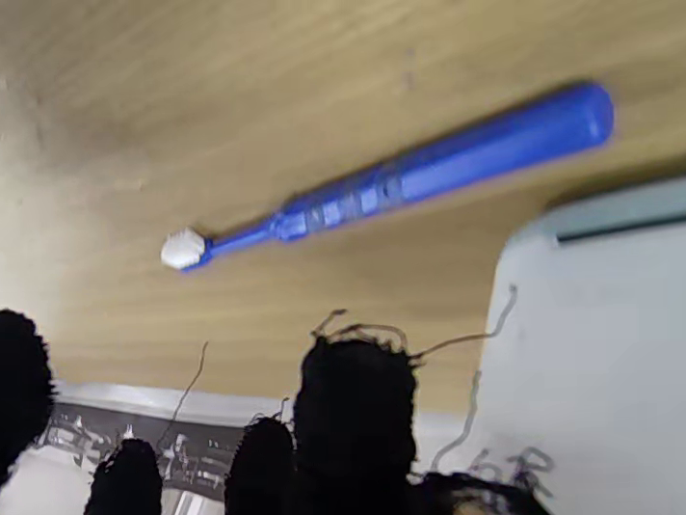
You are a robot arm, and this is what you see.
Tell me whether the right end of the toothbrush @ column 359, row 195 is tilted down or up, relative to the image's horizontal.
up
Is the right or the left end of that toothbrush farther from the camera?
the left end
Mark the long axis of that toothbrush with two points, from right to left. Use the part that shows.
column 614, row 102 and column 163, row 267
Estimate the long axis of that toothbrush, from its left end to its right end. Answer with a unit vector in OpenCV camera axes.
(0.72, -0.16, -0.68)
